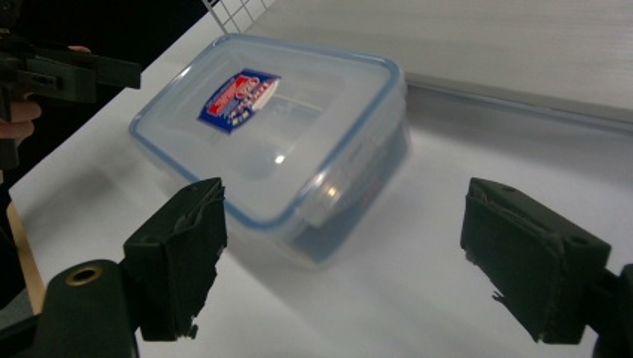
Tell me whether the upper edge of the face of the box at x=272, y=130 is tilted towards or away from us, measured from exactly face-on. away
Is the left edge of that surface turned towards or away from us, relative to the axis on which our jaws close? away
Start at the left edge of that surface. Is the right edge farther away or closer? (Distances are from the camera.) closer
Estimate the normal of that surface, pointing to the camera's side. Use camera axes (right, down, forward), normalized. (-0.38, -0.49, -0.78)
